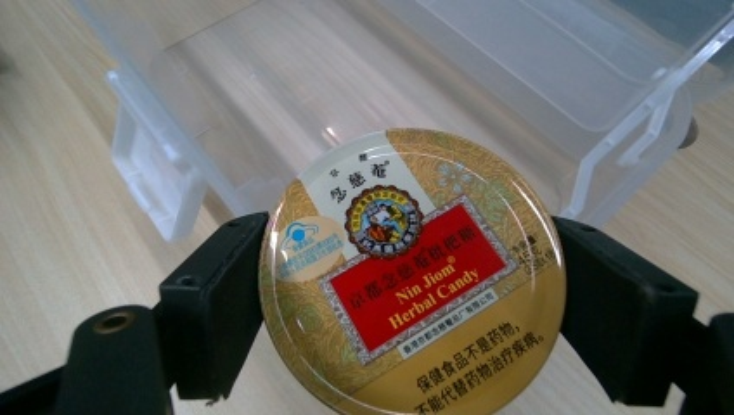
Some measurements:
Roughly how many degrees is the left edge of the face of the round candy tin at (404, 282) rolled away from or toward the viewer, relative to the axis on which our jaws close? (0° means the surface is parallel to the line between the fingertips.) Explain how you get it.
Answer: Normal (right, down, forward): x=-0.04, y=-0.32, z=-0.95
Line between the fingertips: x=1.00, y=0.01, z=0.01
Result: 3 deg away
